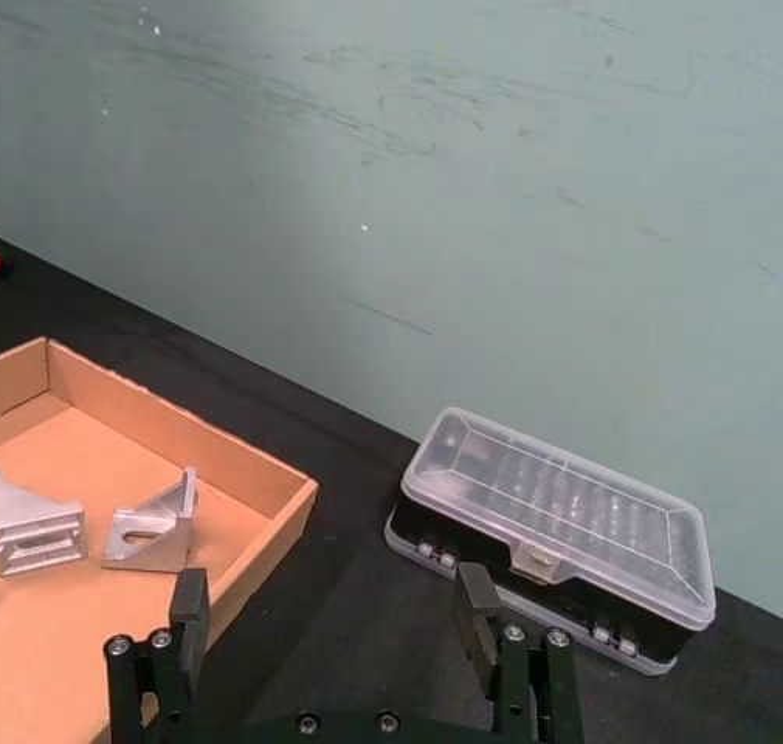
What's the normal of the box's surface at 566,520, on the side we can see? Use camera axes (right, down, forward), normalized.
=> [0.25, -0.82, -0.52]
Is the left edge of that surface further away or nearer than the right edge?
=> nearer
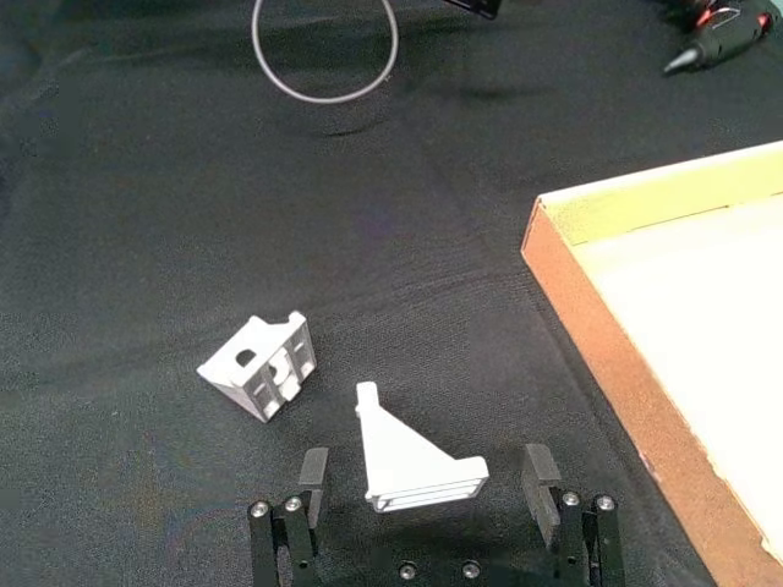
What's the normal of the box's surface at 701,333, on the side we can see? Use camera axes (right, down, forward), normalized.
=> [0.00, -0.57, -0.82]
